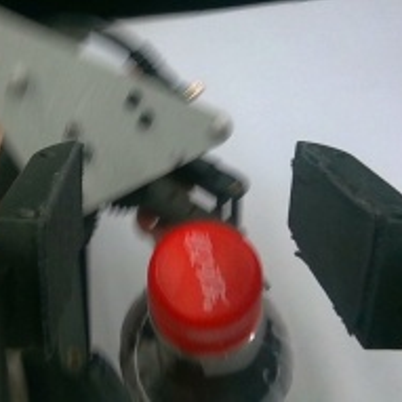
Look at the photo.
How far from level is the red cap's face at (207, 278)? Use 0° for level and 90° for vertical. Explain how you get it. Normal (right, down, forward): x=0.04, y=-0.49, z=-0.87
Up: x=0.00, y=-0.53, z=-0.85
Result: 4 degrees
